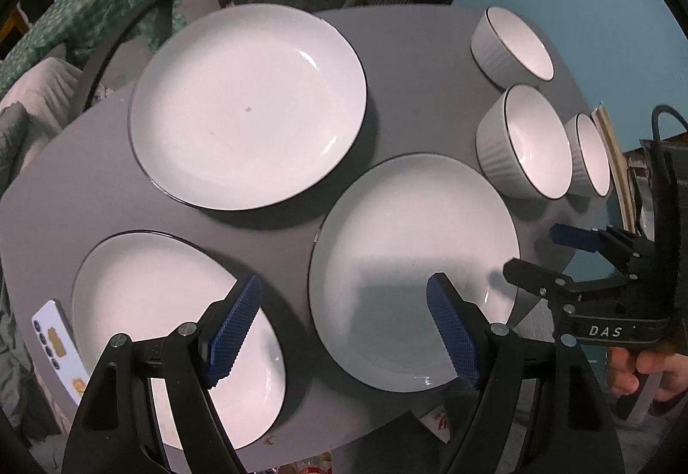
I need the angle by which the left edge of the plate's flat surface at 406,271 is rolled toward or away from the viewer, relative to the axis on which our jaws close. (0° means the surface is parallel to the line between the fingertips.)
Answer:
11 degrees toward the viewer
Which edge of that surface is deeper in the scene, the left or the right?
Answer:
the right edge
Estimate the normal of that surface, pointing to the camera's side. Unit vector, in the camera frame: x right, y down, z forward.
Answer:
(0.22, -0.02, -0.98)
